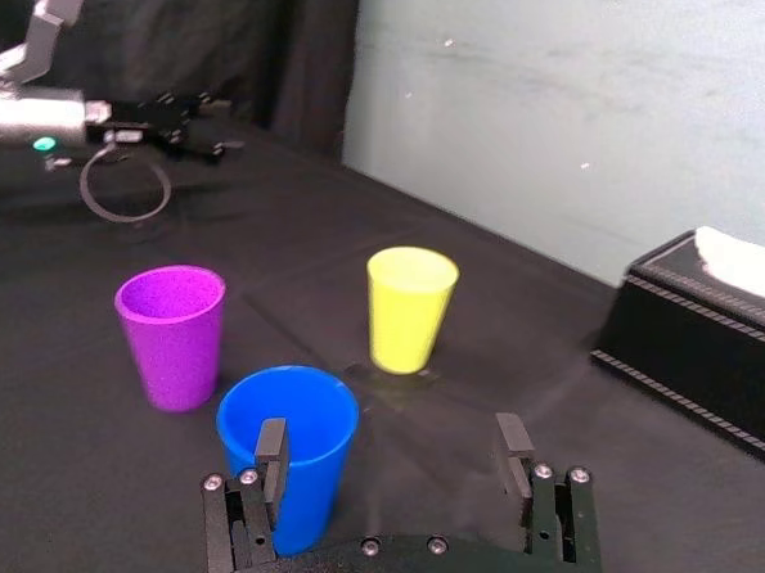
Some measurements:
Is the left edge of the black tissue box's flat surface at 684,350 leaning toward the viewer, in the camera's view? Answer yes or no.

no

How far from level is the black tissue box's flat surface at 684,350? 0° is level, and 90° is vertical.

89 degrees

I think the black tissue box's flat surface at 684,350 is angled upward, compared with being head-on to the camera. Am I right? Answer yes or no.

no

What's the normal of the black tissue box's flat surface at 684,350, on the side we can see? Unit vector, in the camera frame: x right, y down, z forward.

(-0.74, 0.30, -0.60)

